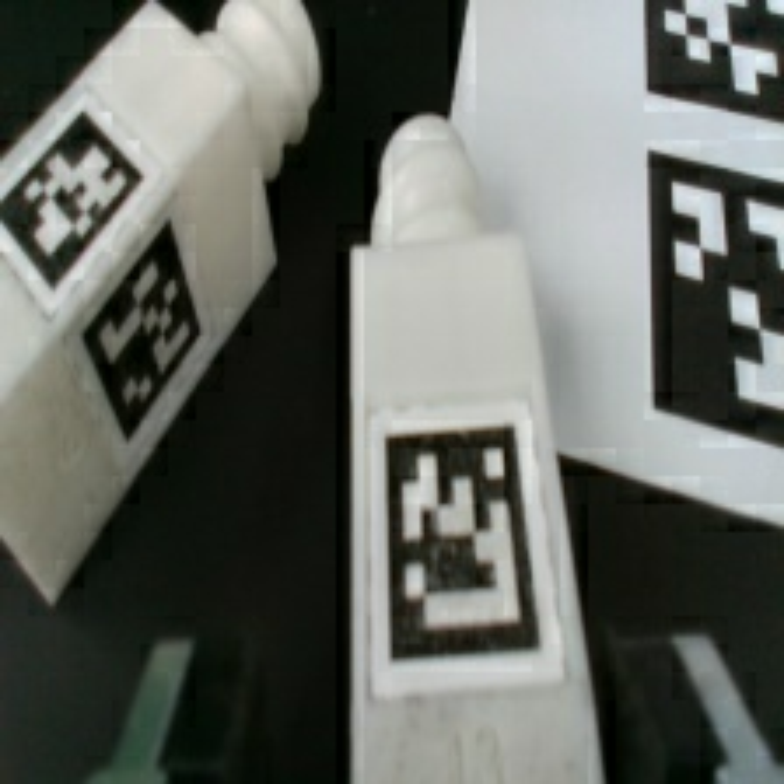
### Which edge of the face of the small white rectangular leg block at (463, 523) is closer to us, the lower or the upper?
lower

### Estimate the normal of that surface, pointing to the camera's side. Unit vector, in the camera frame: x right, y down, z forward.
(-0.04, -0.59, -0.81)

